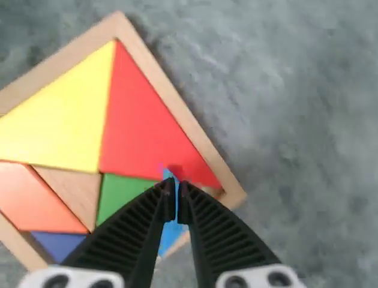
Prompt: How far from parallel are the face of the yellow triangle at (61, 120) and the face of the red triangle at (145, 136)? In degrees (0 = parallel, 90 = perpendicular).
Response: 1°

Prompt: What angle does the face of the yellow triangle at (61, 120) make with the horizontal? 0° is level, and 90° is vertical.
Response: 4°

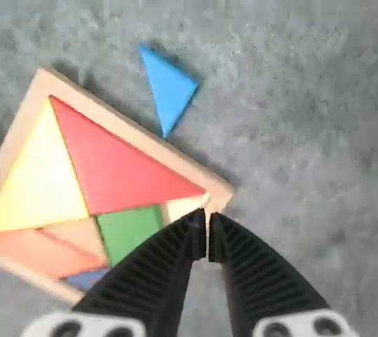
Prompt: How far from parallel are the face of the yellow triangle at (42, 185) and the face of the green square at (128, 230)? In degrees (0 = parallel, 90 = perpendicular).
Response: 5°

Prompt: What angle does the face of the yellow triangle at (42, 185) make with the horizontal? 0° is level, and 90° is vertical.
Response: 7°

